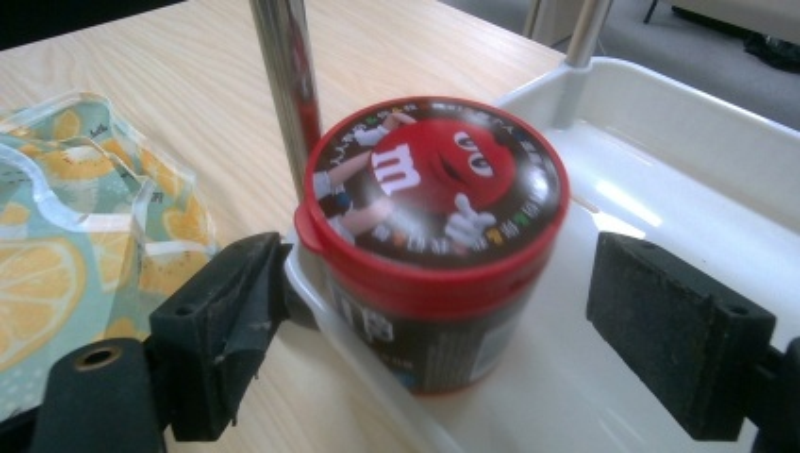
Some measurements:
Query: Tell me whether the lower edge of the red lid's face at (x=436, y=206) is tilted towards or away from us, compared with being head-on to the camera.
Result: towards us
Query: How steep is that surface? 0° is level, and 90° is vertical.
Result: 6°
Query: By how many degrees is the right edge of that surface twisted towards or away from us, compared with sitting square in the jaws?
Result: 2° towards us
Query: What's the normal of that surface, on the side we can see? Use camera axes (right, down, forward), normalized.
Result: x=-0.02, y=-0.57, z=-0.82
